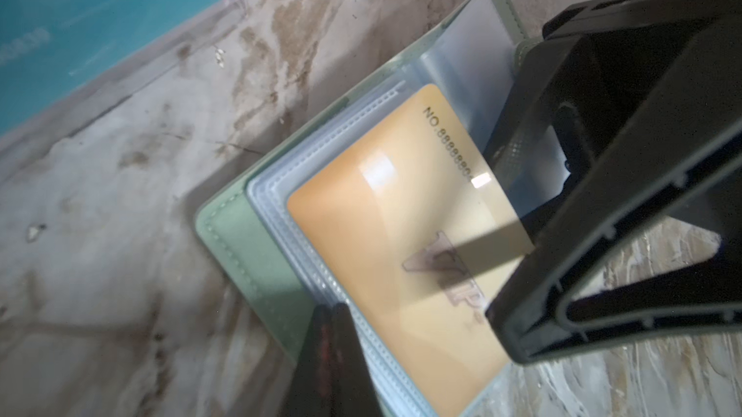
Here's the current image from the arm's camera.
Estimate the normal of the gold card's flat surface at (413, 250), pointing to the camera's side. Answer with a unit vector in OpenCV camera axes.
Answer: x=0.26, y=0.17, z=-0.95
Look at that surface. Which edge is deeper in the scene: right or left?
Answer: the right edge
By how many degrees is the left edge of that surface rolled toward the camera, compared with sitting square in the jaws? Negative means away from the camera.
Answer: 7
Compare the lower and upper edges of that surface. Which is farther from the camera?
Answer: the lower edge
